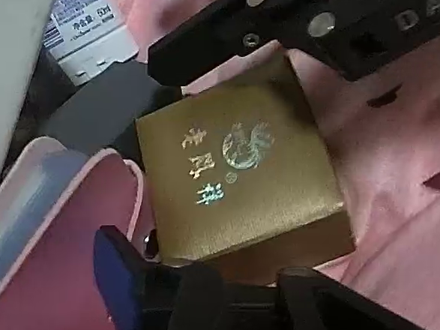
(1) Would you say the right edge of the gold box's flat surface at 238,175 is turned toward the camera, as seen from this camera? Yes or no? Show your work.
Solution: Normal (right, down, forward): (-0.24, -0.35, -0.90)
Result: Yes.
